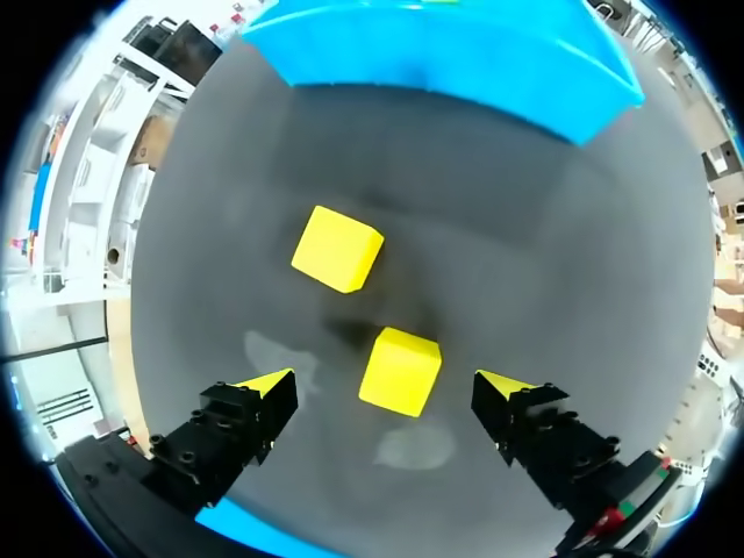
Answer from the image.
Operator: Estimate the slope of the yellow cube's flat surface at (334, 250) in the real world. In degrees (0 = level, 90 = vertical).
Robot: 1 deg
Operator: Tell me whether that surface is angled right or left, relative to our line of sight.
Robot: left
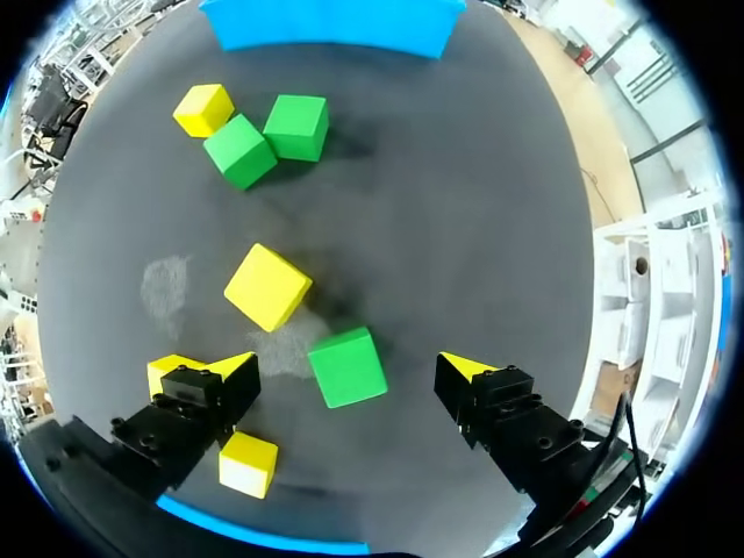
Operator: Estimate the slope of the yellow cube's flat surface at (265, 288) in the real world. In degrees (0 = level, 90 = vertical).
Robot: 4 deg
